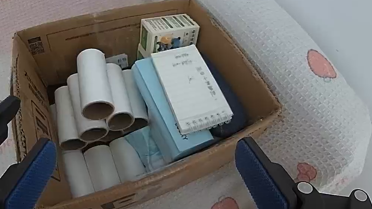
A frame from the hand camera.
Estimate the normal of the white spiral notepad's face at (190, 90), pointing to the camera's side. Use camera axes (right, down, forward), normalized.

[0.12, -0.51, -0.85]

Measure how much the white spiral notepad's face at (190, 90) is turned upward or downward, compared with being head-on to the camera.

Up by 35°.

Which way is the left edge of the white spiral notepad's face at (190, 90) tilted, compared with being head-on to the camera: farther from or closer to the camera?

Closer.

